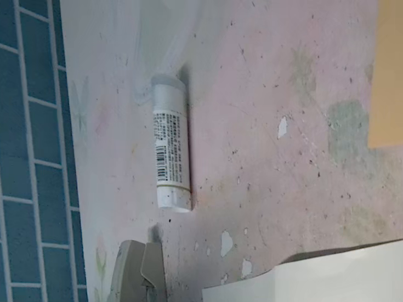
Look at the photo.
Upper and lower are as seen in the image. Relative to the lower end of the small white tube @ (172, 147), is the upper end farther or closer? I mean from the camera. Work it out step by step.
Ends: upper (169, 75); lower (173, 210)
Axis, lower to upper (right, down, forward): x=0.07, y=-0.95, z=0.30
Result: farther
